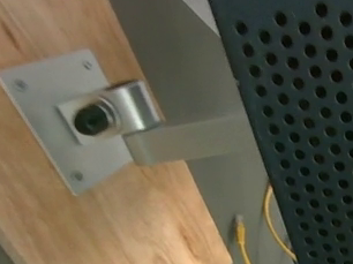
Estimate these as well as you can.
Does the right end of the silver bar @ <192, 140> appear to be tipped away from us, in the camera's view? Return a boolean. false
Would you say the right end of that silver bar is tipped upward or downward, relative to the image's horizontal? upward
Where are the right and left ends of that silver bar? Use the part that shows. <252, 130> and <128, 151>
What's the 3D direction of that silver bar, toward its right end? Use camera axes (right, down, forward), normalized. [0.82, -0.18, -0.54]
